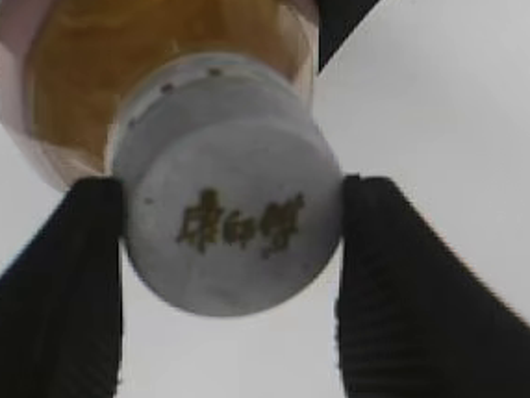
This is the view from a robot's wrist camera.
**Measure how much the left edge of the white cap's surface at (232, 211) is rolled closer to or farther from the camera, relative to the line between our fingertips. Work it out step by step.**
Normal (right, down, forward): x=0.17, y=0.39, z=-0.90
Line between the fingertips: x=1.00, y=-0.01, z=0.05
Result: 7° closer

